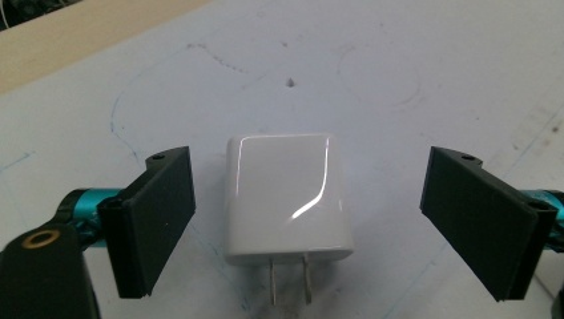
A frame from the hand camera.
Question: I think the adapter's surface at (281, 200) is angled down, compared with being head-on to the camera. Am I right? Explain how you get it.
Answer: Normal (right, down, forward): [0.04, -0.48, -0.88]
Result: no

